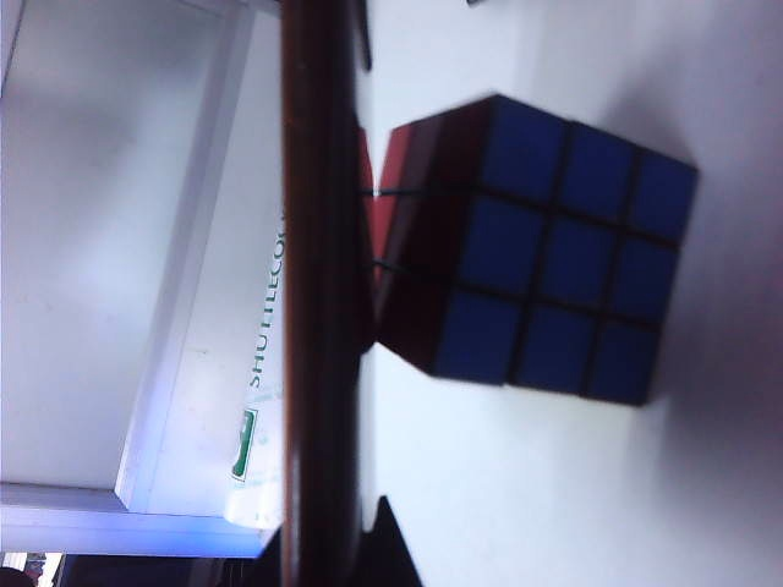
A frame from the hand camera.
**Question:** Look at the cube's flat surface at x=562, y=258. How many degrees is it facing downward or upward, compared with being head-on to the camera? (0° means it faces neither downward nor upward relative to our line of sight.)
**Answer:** Downward by 1 degree.

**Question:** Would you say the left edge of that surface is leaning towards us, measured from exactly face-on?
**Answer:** Yep.

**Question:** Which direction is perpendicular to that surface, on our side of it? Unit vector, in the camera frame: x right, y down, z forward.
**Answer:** [0.35, 0.07, -0.93]

